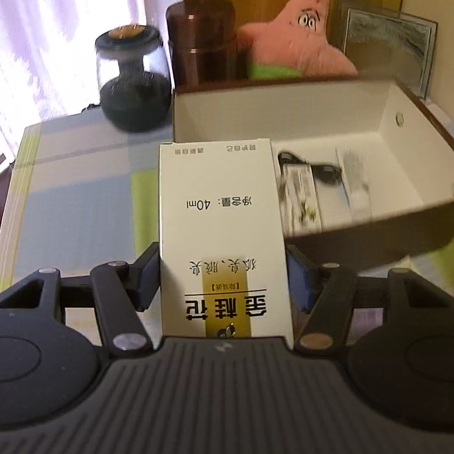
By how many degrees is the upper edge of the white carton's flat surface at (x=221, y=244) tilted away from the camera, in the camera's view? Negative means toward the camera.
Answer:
11
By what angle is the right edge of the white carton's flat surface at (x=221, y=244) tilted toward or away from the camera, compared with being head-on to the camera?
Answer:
0°.
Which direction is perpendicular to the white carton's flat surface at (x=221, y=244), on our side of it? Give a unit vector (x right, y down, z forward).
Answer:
(0.02, -0.25, -0.97)
